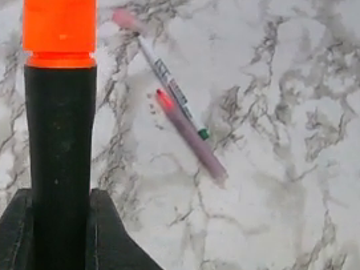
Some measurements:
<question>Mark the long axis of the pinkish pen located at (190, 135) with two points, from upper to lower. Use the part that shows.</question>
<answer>(156, 90) and (224, 180)</answer>
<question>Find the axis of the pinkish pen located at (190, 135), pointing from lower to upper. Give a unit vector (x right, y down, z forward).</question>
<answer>(-0.55, -0.75, 0.35)</answer>
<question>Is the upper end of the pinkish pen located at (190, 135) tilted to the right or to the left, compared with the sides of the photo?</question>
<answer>left</answer>
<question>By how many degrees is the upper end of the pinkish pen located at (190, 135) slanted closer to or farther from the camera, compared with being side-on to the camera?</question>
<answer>20° farther</answer>
